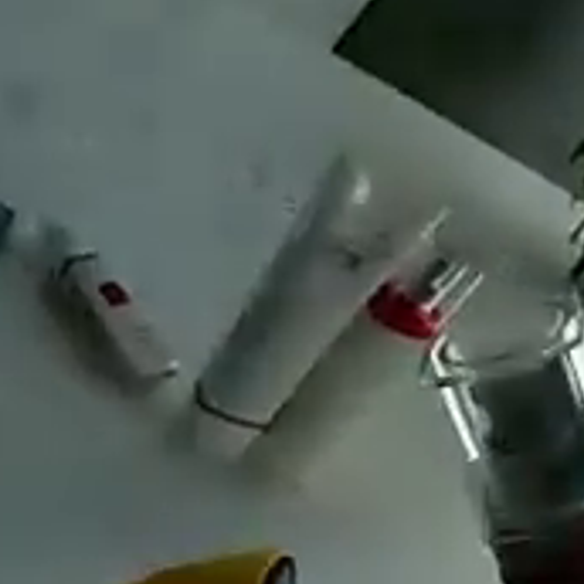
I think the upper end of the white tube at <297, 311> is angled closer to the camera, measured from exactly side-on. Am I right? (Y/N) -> Y
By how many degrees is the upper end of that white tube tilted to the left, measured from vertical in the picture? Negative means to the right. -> -37
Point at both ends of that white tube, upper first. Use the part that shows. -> <400, 178> and <200, 446>
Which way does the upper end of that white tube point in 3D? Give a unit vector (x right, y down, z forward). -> x=0.54, y=-0.71, z=-0.45
